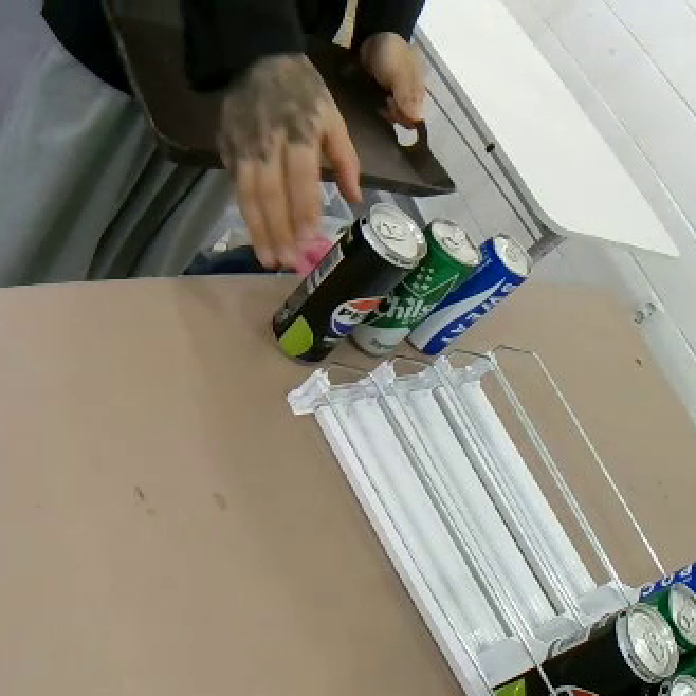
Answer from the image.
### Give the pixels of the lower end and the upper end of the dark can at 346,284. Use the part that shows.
283,351 and 412,220

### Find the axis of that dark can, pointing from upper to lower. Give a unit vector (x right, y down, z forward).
x=-0.60, y=0.58, z=0.55

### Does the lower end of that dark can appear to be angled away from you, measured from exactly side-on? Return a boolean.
True

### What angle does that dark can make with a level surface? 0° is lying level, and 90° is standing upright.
85 degrees

